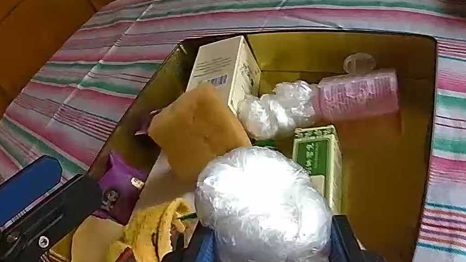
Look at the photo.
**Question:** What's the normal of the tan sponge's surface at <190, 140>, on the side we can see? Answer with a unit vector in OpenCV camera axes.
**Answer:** x=-0.04, y=0.54, z=-0.84

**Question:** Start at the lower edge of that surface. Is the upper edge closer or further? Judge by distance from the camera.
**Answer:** closer

